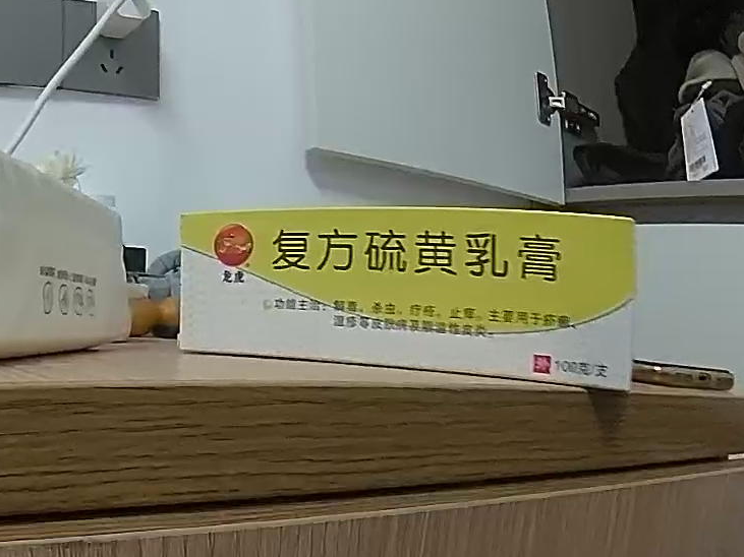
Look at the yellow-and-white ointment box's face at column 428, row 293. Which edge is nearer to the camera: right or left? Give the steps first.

Normal (right, down, forward): x=-0.31, y=-0.09, z=-0.95
Result: The right edge.

